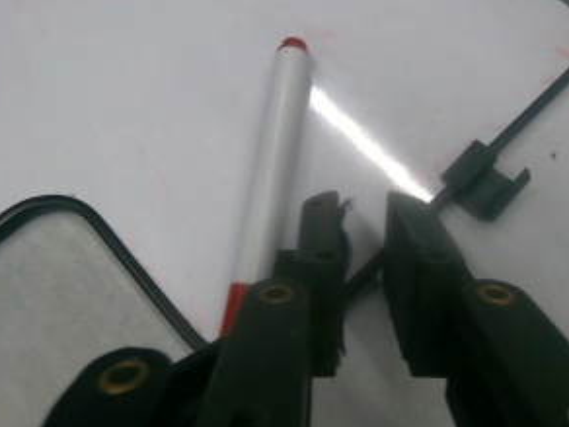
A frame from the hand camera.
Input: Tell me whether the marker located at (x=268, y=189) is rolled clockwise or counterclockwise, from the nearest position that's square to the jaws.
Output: CW.
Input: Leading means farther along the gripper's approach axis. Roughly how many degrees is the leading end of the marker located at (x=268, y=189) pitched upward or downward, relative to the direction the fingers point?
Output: Up by 55°.
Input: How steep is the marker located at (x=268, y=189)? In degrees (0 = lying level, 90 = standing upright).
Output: 0°.
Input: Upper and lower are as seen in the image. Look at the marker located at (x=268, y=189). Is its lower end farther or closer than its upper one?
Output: Closer.
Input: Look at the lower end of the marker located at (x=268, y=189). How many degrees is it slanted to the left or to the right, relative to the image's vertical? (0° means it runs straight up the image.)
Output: Left by 13°.
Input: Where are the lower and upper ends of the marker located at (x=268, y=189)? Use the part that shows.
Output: (x=235, y=336) and (x=303, y=39)
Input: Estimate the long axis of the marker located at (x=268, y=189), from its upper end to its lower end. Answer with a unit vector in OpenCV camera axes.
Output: (-0.20, 0.94, -0.28)
